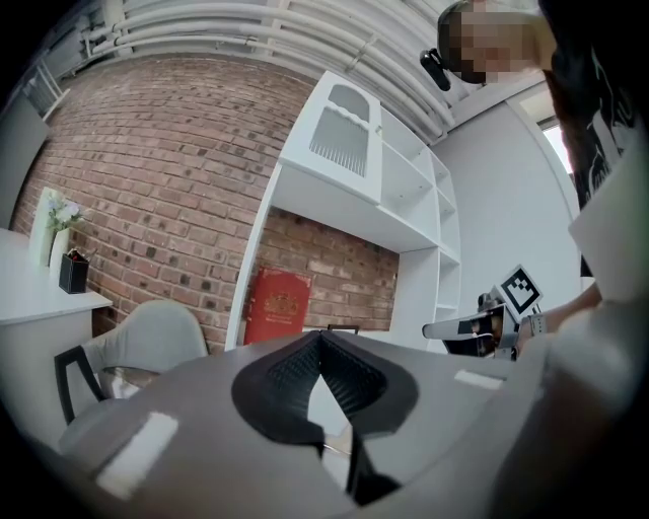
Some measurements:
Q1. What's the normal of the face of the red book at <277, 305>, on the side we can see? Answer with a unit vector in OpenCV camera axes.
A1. [0.41, -0.09, -0.90]

